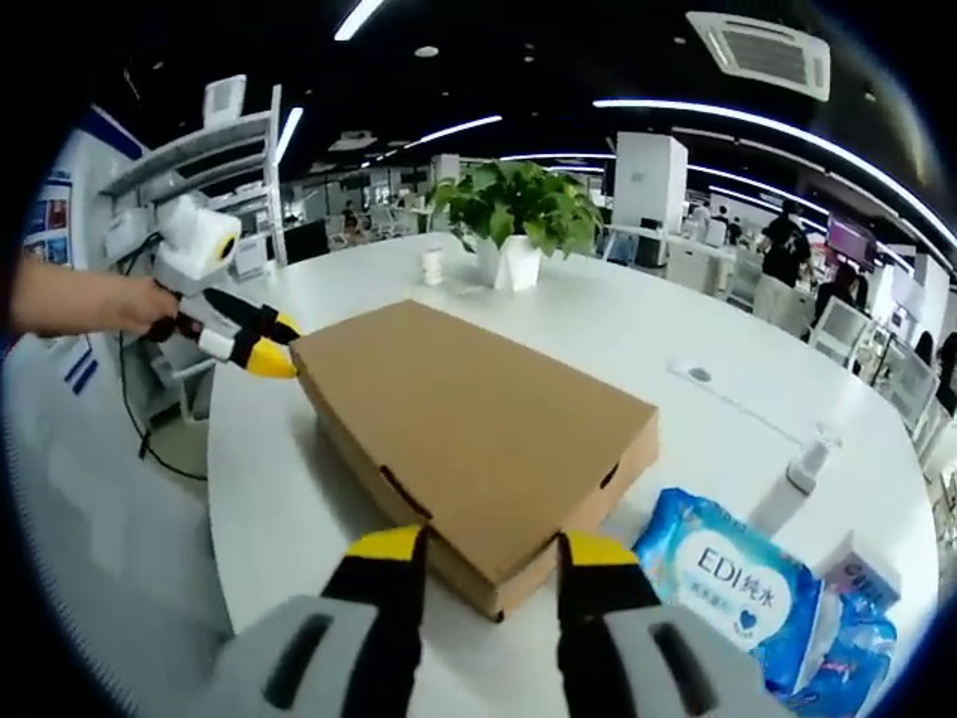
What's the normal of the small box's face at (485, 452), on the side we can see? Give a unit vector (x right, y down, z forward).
[-0.04, -0.85, -0.52]

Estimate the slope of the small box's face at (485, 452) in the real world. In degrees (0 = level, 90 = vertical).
2°

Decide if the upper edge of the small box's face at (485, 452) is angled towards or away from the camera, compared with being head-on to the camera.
Away

